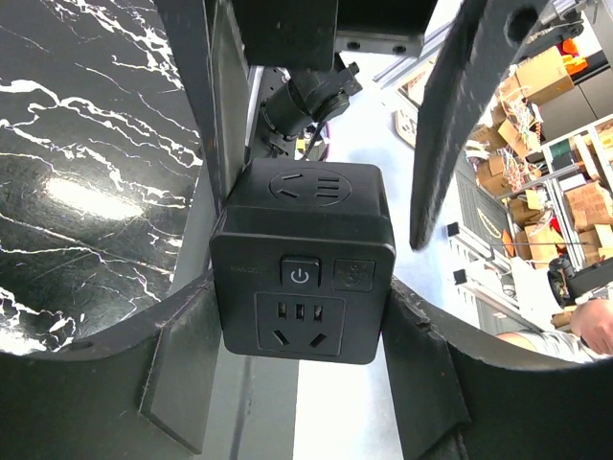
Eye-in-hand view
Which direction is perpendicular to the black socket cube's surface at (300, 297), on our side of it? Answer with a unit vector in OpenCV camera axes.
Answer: (-0.08, 0.50, -0.86)
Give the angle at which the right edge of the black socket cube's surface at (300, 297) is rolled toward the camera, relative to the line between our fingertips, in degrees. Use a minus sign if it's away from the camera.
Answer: 4
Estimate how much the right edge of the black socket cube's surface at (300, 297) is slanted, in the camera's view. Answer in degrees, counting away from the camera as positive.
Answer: -7
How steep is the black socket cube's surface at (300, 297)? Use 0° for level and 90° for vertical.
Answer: 69°
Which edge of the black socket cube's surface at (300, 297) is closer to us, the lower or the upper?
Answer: Upper
